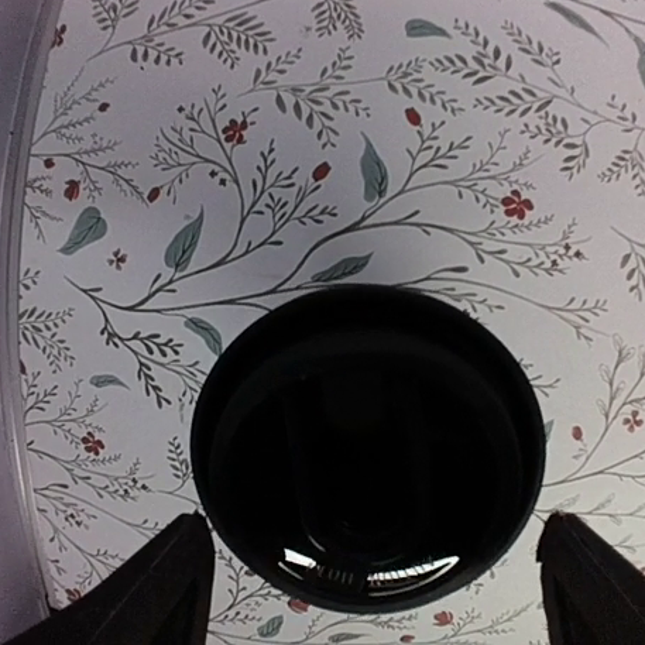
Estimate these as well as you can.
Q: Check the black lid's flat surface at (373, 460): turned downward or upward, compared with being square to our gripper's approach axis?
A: up
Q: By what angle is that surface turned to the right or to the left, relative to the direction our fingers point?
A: right by 1°
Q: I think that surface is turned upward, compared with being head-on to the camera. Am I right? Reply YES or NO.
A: NO
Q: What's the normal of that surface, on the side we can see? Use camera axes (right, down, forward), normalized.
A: (-0.09, 0.14, -0.99)
